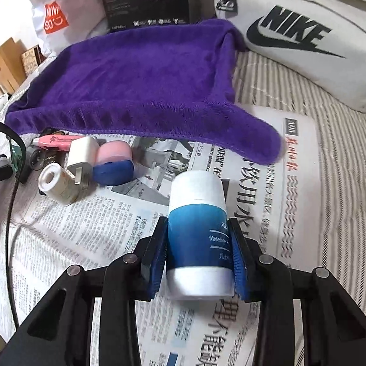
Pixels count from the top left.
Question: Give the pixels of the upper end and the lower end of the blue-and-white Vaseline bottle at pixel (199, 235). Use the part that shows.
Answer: (197, 170) and (201, 299)

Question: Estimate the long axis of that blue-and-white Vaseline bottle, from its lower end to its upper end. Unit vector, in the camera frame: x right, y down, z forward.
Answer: [0.03, -0.81, 0.59]

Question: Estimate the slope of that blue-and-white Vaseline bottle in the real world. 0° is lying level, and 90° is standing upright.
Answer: 11 deg

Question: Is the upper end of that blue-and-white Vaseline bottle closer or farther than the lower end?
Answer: Farther

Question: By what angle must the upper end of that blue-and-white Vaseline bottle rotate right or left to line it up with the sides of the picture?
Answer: Turn it 2 deg right

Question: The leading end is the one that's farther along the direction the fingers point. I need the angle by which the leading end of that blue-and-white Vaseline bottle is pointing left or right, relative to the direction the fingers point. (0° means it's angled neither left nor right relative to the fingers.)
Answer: 2 deg left

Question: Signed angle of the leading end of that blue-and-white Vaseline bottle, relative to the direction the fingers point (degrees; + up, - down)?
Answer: 36

